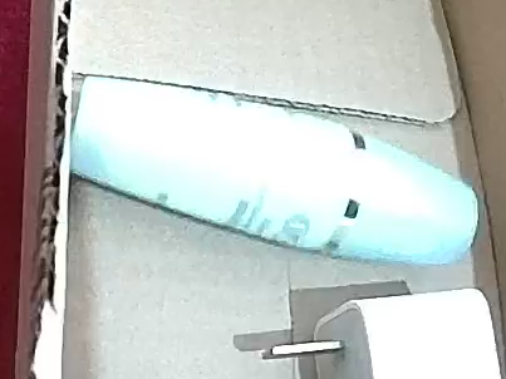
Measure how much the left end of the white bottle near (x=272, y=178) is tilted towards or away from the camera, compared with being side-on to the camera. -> 19 deg towards the camera
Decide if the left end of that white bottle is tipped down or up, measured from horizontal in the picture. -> up
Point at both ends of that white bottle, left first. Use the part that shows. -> (x=70, y=120) and (x=471, y=241)
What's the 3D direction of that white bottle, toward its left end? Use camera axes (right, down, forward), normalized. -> x=-0.92, y=-0.26, z=-0.28
